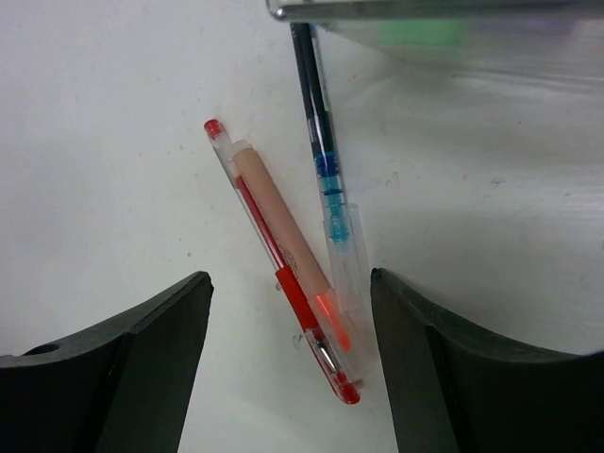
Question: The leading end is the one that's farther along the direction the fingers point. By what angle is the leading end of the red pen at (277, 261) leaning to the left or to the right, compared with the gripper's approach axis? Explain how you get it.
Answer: Ends: upper (208, 121); lower (350, 405)
Axis, lower to upper (right, down, forward): (-0.45, -0.86, 0.22)
Fingers: (0.00, -0.76, 0.65)
Result: left by 29°

